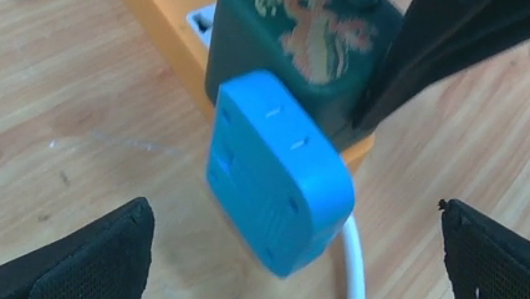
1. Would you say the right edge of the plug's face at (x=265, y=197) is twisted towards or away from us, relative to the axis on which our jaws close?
Towards.
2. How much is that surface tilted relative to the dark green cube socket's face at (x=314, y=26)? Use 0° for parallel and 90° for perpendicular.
84 degrees.
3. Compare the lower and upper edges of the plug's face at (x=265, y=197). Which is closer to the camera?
Upper.
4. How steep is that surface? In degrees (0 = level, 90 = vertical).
88 degrees.
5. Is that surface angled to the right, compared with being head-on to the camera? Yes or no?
No.
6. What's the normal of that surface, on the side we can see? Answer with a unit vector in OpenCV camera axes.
[-0.78, 0.39, -0.49]
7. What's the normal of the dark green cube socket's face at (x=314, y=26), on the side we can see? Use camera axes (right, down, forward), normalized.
[0.16, -0.49, -0.86]
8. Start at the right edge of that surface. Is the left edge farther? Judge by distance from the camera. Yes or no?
No.
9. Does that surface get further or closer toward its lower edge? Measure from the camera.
Closer.
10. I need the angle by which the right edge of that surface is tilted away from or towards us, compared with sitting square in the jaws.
12 degrees away.
